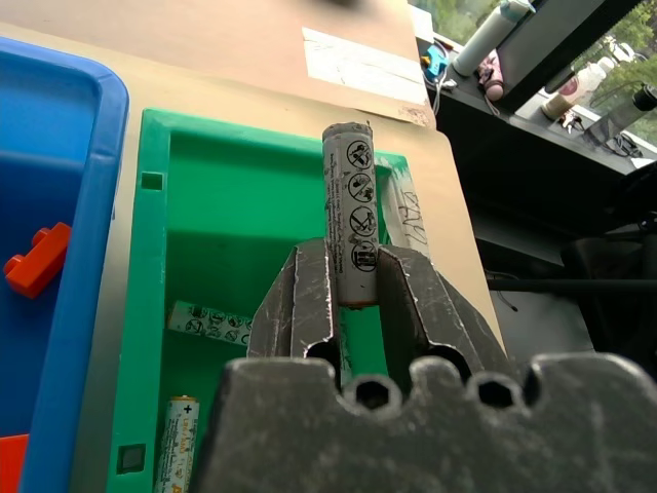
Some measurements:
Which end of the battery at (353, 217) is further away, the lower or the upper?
the upper end
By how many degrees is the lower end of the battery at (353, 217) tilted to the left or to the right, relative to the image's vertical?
2° to the right
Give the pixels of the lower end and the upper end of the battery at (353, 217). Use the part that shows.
(355, 308) and (350, 122)
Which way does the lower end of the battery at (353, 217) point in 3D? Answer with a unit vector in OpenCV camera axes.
(0.01, 0.97, -0.26)
